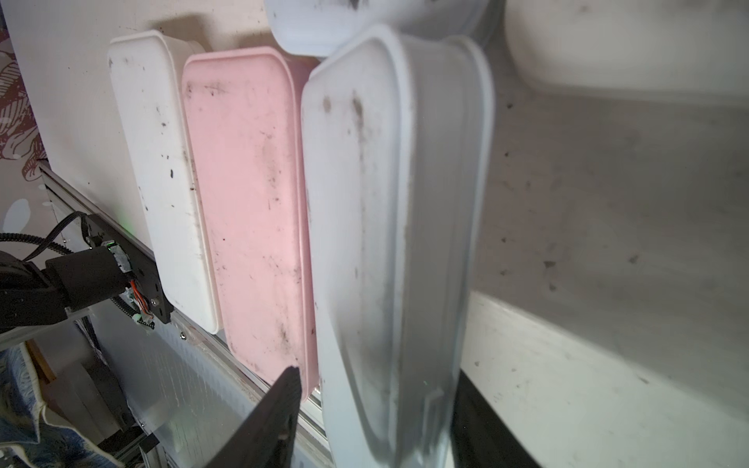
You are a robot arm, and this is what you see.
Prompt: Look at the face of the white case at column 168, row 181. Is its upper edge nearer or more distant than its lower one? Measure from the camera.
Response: Nearer.

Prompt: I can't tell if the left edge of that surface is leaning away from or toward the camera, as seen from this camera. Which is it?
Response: Away from the camera.

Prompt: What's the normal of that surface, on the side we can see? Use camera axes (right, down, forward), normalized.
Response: [-0.48, 0.30, -0.82]

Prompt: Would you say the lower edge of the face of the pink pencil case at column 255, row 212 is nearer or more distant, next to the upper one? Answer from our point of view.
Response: More distant.

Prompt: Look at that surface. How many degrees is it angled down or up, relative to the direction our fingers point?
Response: 7 deg up.

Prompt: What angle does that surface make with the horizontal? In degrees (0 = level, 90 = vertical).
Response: 1 deg.

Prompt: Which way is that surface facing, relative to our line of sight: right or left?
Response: Left.

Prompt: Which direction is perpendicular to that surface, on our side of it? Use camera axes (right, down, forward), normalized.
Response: [-0.48, 0.30, -0.83]

